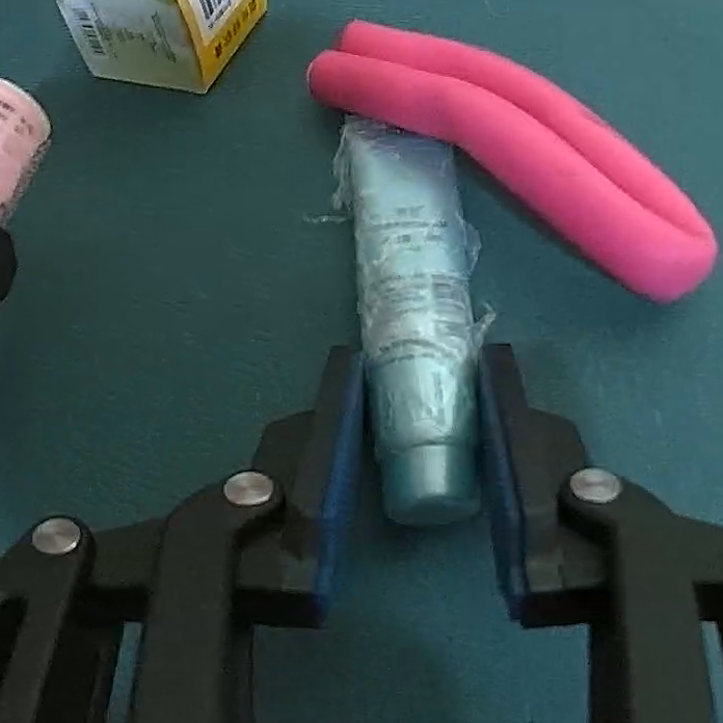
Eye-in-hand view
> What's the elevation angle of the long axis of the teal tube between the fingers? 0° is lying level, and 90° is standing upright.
4°
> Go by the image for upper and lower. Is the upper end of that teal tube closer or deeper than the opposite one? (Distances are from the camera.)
deeper
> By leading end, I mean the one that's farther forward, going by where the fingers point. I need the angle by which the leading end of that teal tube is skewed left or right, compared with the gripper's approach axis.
7° left
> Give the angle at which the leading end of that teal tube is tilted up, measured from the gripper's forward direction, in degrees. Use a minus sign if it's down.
35
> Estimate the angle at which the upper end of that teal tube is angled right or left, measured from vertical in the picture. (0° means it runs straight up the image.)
6° left
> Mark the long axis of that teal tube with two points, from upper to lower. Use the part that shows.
(392, 111) and (438, 525)
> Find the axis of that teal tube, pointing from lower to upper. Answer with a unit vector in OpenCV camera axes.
[-0.05, -0.89, 0.45]
